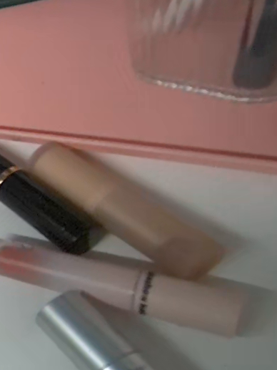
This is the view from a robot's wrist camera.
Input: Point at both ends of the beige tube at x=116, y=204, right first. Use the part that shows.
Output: x=208, y=271 and x=39, y=148
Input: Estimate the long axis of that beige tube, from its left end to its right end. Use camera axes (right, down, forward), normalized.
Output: (0.71, 0.61, -0.35)
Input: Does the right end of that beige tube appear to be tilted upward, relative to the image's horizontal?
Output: No
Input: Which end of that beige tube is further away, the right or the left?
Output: The left end
